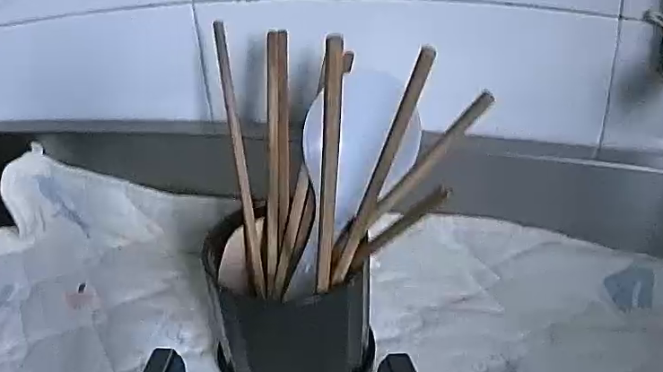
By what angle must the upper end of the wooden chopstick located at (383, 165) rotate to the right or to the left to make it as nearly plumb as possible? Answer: turn it to the left by 19 deg
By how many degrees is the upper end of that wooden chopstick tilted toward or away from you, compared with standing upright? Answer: 0 deg
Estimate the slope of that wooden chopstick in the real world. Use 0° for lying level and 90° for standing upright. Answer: 71 deg
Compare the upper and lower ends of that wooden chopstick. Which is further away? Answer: the lower end
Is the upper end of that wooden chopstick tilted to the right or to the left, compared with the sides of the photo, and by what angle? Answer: to the right by 22 deg
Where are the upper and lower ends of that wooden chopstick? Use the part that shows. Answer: (430, 46) and (334, 284)
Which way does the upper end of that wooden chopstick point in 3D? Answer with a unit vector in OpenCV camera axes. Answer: x=0.28, y=-0.78, z=-0.56
